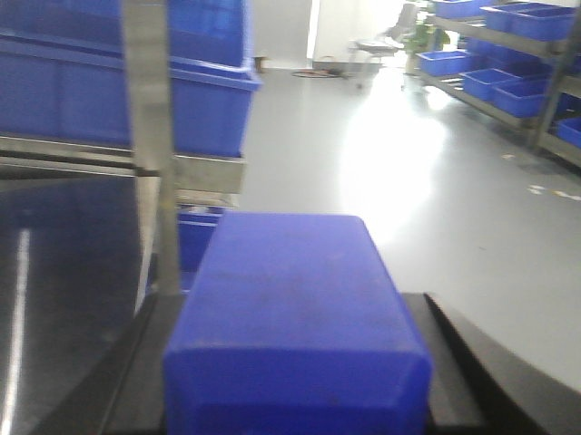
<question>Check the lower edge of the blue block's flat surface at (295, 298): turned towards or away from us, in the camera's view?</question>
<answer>Towards.</answer>
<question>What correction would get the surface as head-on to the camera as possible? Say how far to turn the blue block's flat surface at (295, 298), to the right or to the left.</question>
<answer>Turn it left by 3°.</answer>
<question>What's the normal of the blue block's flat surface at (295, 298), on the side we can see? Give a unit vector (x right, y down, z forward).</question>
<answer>(0.02, -0.92, -0.38)</answer>
